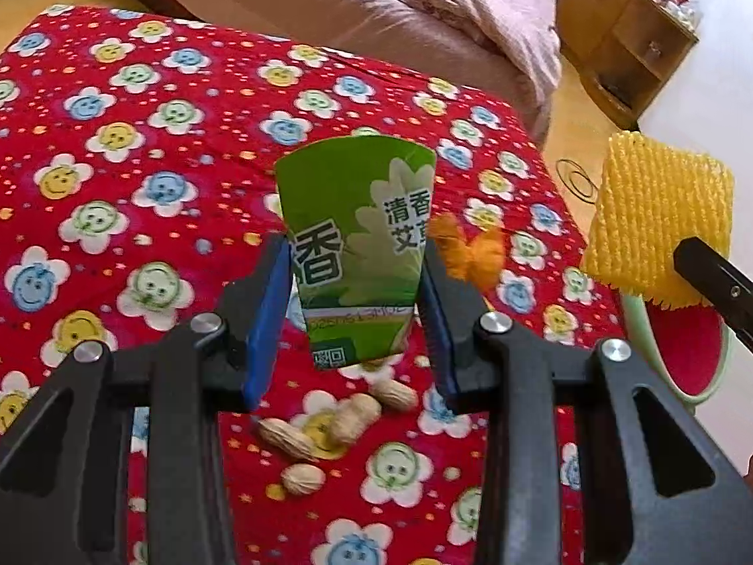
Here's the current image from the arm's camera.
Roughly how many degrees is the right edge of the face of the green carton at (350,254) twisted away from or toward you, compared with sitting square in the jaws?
Toward by 14 degrees

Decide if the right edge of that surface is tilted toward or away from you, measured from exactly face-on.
Toward

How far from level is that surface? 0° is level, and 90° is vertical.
49 degrees

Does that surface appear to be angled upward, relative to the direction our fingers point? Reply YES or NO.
YES

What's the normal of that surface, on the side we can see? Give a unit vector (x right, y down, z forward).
x=-0.18, y=0.15, z=-0.97

